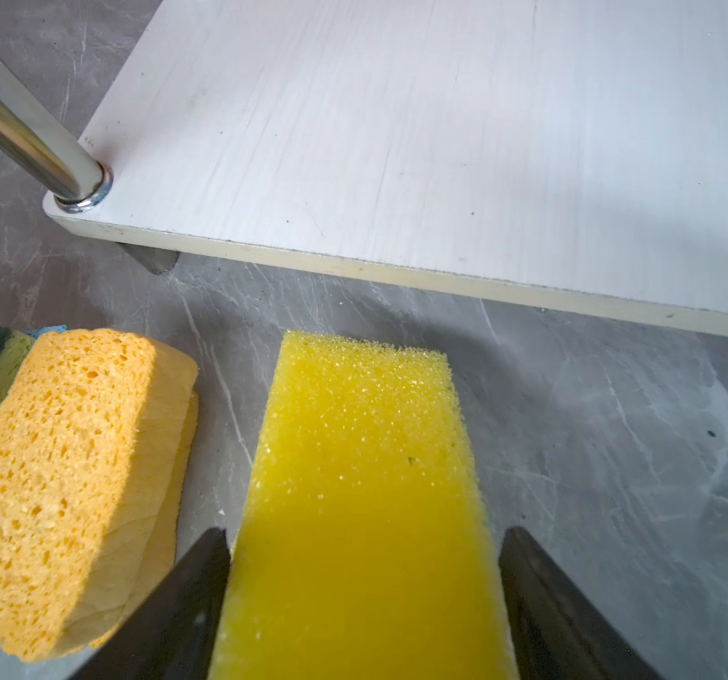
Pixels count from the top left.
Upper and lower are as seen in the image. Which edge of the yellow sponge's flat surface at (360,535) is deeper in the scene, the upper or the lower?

The upper edge.

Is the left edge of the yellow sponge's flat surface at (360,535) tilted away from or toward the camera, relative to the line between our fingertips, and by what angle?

7 deg toward the camera.

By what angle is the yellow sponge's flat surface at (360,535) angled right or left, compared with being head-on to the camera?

7 deg right.

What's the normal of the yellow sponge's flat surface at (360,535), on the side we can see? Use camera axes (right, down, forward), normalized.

x=0.12, y=-0.76, z=-0.64

